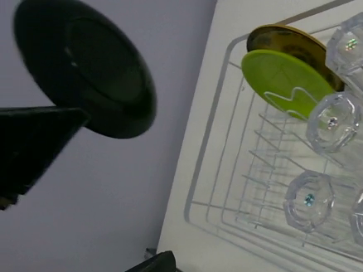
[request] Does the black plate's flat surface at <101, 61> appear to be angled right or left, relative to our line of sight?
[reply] Right
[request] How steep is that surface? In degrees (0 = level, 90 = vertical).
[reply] 78 degrees
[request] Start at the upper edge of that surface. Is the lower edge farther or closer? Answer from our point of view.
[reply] Closer
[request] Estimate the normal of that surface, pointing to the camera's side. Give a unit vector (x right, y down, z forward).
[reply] x=0.65, y=-0.31, z=-0.70
